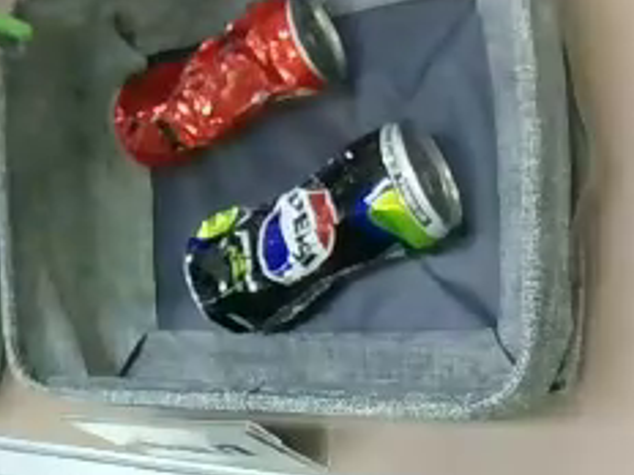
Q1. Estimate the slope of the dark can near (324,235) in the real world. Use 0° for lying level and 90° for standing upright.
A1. 5 degrees

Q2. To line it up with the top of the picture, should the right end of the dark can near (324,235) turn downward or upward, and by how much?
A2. turn it down by 29 degrees

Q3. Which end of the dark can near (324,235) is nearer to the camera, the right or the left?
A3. right

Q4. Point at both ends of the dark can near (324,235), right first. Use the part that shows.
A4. (448,165) and (199,305)

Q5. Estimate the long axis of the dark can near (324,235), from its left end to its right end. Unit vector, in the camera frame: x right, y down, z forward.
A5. [0.77, -0.43, -0.47]

